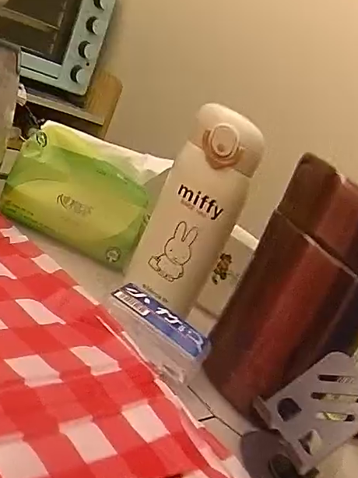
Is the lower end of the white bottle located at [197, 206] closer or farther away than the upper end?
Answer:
farther away
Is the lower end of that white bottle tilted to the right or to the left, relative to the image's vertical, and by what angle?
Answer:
22° left
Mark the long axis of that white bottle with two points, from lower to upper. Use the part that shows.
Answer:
[154, 300] and [233, 110]
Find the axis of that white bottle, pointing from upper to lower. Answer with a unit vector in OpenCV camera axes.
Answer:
(-0.44, 0.87, 0.23)
